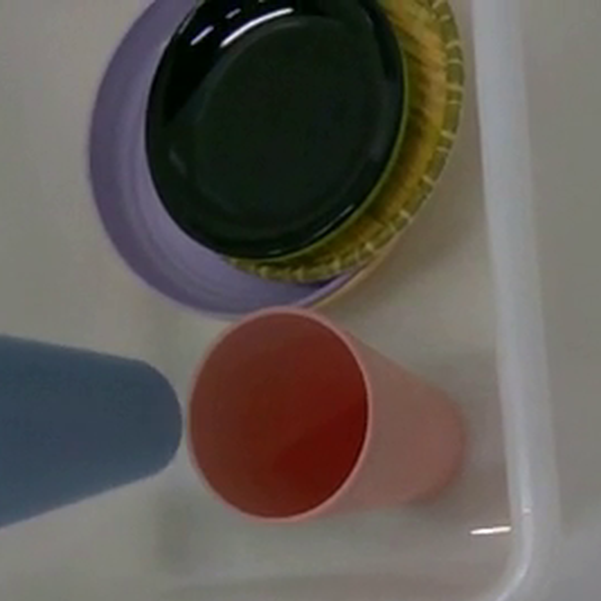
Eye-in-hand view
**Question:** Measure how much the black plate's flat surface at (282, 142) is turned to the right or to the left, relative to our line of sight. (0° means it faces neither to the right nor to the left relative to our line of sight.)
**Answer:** Left by 34 deg.

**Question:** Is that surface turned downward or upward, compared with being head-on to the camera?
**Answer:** Up.

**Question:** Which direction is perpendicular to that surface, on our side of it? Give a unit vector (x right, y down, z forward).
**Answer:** [-0.52, -0.24, -0.82]

